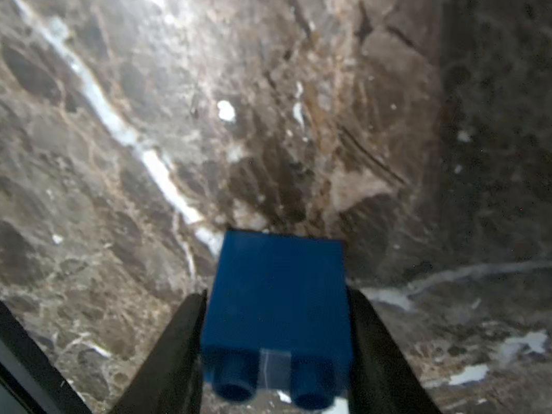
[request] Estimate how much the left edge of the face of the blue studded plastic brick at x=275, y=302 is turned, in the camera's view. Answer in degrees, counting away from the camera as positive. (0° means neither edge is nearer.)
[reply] -3
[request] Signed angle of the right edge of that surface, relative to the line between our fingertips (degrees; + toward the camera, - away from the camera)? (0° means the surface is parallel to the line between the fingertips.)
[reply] -2
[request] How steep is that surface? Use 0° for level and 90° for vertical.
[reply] 85 degrees.
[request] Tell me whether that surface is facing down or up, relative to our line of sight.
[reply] Up.
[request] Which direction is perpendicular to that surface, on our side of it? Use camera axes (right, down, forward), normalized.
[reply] x=0.05, y=-0.65, z=-0.76
